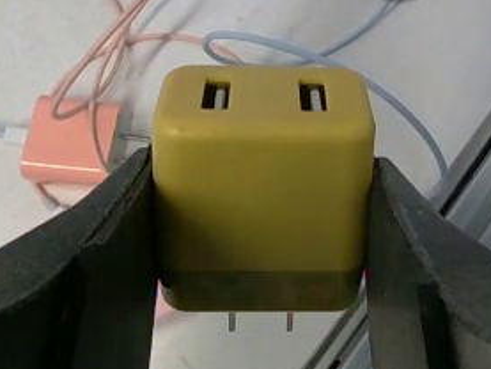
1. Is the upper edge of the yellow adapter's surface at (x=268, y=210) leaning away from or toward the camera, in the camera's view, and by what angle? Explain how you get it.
Normal (right, down, forward): [-0.07, 0.52, -0.85]
Result: 33° toward the camera
